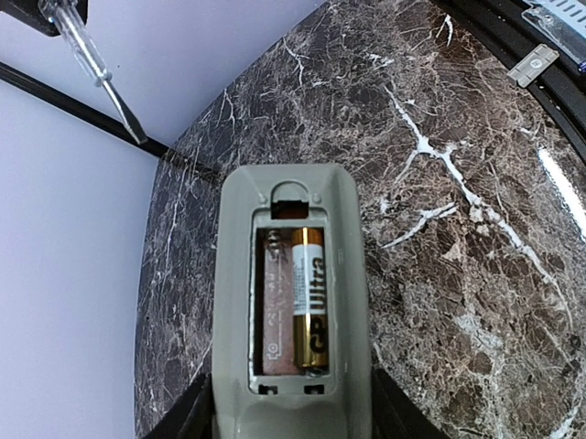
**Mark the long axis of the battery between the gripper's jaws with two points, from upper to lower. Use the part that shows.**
x=308, y=227 and x=310, y=372

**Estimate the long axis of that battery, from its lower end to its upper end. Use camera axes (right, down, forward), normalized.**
x=-0.01, y=-0.92, z=0.39

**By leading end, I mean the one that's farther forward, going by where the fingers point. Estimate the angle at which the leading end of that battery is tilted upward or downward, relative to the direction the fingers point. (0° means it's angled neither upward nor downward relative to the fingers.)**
43° upward

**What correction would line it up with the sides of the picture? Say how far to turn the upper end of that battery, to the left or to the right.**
turn it 1° to the right

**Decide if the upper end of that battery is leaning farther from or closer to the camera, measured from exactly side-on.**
farther from the camera

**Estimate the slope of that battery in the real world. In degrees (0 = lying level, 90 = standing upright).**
3°

